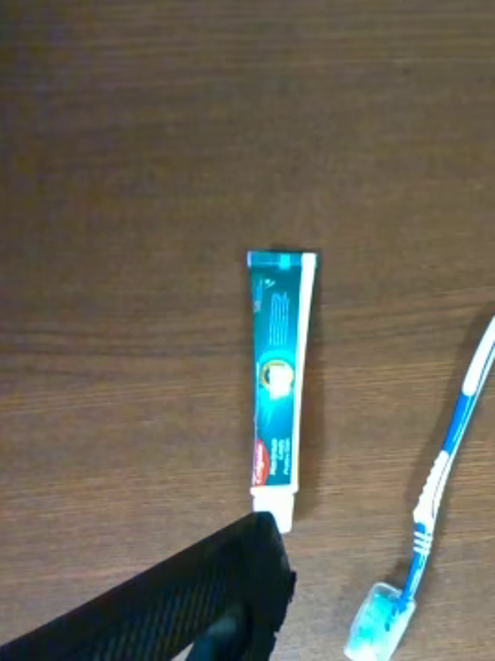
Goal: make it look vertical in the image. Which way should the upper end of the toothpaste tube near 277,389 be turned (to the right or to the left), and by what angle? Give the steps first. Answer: Ends: upper 281,251; lower 272,533
Result: Turn it to the left by 2 degrees
